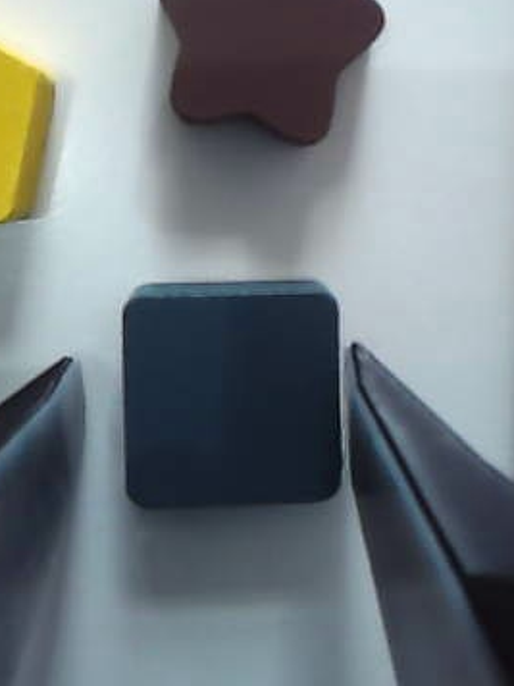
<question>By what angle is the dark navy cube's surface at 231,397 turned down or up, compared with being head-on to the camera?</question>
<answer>16° down</answer>
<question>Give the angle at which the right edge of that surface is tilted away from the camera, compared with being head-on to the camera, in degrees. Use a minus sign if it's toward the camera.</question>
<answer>-1</answer>
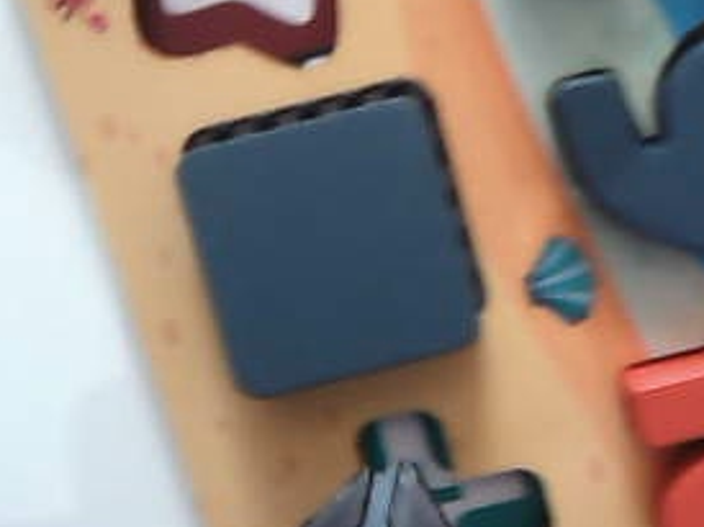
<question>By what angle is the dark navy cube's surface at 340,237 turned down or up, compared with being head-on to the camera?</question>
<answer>10° down</answer>
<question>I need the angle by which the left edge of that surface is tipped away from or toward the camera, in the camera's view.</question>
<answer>3° away from the camera</answer>
